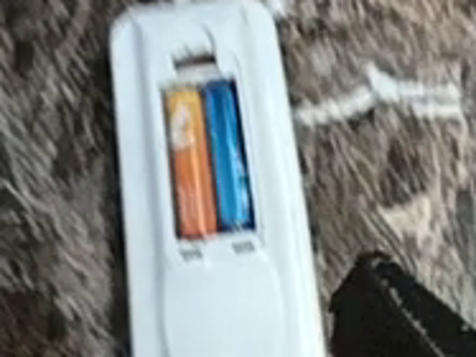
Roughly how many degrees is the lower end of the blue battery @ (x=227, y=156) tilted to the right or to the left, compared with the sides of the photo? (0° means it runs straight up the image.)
right by 9 degrees

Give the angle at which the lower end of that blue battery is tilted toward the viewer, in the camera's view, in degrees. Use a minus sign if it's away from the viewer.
16

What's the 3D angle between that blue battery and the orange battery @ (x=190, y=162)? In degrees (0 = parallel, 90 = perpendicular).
1 degree

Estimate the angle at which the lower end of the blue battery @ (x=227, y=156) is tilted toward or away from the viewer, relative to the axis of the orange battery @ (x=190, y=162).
away by 1 degree

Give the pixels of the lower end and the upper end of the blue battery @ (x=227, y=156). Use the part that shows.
(x=238, y=231) and (x=216, y=81)

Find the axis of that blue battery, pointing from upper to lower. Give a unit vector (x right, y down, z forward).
(0.16, 0.95, -0.25)

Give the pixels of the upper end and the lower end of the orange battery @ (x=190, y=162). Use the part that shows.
(x=181, y=88) and (x=198, y=237)

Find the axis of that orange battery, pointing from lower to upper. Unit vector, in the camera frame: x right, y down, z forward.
(-0.14, -0.95, 0.26)

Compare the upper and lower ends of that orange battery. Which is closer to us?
lower

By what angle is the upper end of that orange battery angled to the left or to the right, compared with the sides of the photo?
left by 7 degrees

